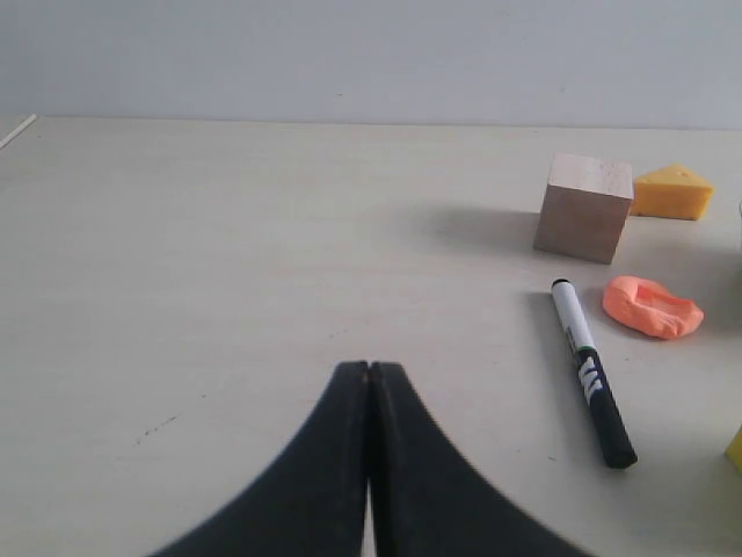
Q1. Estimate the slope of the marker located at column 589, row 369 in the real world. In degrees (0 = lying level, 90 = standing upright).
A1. 0 degrees.

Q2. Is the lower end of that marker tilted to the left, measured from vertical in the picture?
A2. No.

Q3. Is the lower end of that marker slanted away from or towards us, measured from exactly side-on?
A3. Towards.

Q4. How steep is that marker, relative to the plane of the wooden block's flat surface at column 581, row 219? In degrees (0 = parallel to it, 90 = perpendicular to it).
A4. 75 degrees.

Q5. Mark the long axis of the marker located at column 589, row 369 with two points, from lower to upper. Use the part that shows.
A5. column 622, row 468 and column 560, row 278

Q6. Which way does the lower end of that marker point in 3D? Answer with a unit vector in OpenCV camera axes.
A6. x=-0.07, y=0.62, z=-0.78

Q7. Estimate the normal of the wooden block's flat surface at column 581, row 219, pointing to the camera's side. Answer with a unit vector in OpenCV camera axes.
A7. x=-0.33, y=0.59, z=-0.74

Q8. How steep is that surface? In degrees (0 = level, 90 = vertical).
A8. 89 degrees.

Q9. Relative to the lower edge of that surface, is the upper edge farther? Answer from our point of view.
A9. No.

